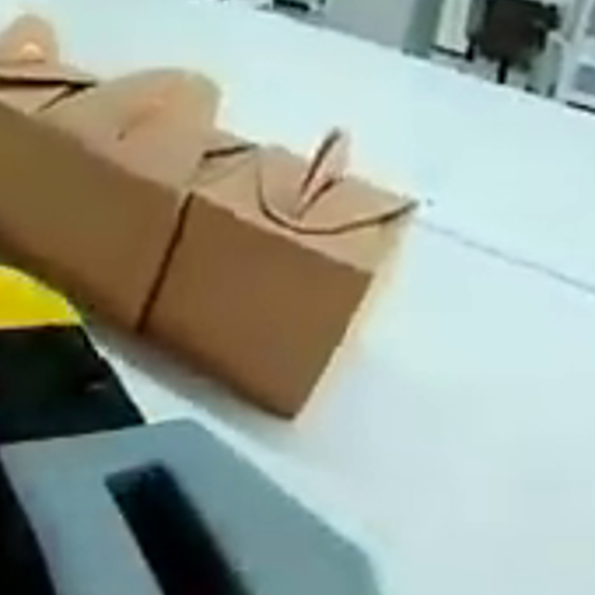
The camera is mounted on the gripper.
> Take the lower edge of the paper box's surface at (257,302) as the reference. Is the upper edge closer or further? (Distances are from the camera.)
Closer
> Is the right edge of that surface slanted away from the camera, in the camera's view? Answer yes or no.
No
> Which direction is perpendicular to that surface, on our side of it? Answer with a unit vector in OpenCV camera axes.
x=-0.33, y=0.39, z=-0.86
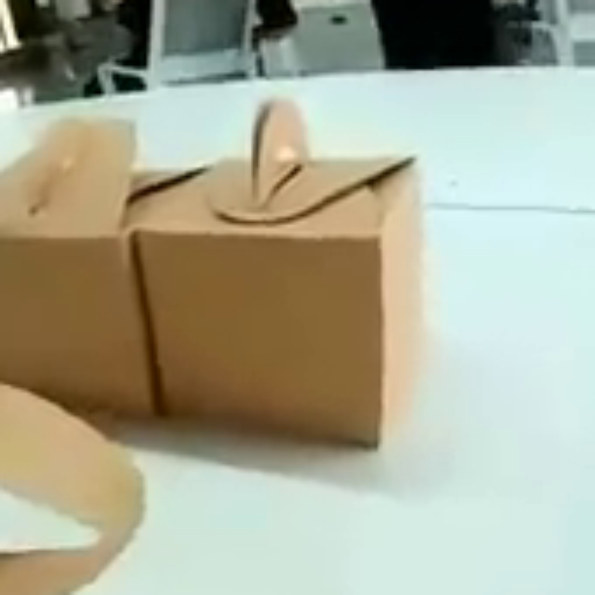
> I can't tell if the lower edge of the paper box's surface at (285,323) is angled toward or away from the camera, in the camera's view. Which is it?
Away
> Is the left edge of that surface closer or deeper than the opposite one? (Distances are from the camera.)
Deeper
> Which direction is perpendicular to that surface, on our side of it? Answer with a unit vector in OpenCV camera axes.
x=-0.29, y=0.42, z=-0.86
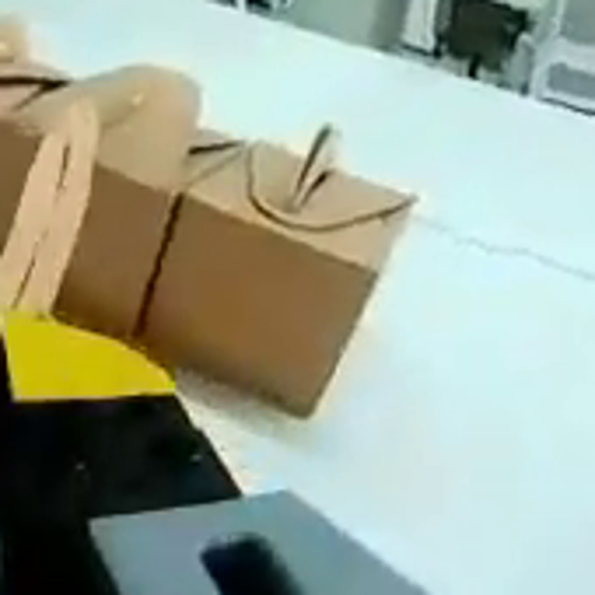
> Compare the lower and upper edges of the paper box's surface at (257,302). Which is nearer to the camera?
Upper
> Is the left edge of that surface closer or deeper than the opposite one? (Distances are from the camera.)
Deeper
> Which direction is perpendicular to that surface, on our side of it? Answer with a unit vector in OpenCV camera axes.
x=-0.28, y=0.43, z=-0.86
